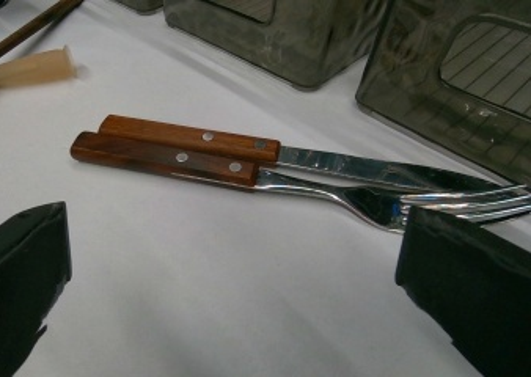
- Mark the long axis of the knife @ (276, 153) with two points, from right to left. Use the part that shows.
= (496, 192) and (100, 123)
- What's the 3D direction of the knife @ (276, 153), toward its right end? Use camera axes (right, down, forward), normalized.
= [0.98, 0.19, 0.01]
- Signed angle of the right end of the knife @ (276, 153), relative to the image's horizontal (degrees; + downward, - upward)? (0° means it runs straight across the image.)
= 10
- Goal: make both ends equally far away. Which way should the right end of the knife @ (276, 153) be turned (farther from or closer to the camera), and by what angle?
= Turn it closer to the camera by 2 deg.
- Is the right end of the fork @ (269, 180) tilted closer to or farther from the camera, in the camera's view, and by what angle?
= 0 deg.
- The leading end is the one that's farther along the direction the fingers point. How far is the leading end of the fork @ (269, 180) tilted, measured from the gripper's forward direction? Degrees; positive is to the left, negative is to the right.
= 75
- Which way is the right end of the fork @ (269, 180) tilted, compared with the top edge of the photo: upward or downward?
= Down.
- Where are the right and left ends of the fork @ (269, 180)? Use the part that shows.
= (525, 231) and (72, 141)
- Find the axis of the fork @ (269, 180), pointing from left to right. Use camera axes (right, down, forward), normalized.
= [0.98, 0.20, -0.01]
